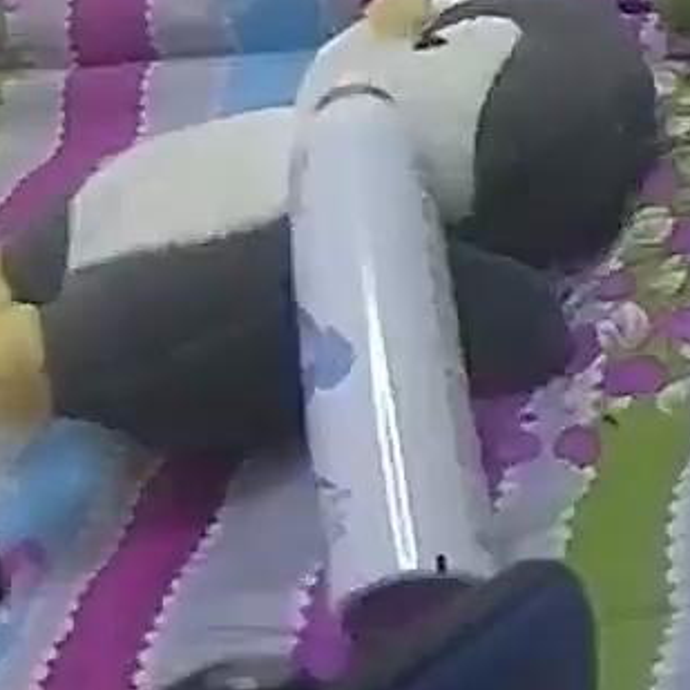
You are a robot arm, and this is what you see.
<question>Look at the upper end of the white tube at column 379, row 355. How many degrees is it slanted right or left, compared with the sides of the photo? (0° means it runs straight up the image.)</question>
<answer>left by 6 deg</answer>
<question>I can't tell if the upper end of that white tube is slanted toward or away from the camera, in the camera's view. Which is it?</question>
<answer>away from the camera</answer>
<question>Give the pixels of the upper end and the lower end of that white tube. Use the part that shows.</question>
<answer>column 360, row 82 and column 412, row 626</answer>
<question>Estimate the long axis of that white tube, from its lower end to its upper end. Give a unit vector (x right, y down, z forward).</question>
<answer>(-0.06, -0.81, 0.58)</answer>
